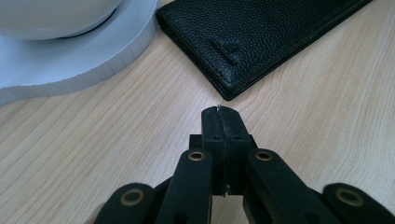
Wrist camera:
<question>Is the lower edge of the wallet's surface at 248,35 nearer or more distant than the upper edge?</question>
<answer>Nearer</answer>
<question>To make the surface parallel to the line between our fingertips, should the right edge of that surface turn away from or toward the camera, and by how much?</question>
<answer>Turn it away from the camera by 1°</answer>
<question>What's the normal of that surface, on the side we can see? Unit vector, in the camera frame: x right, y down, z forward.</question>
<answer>[-0.01, -0.41, -0.91]</answer>
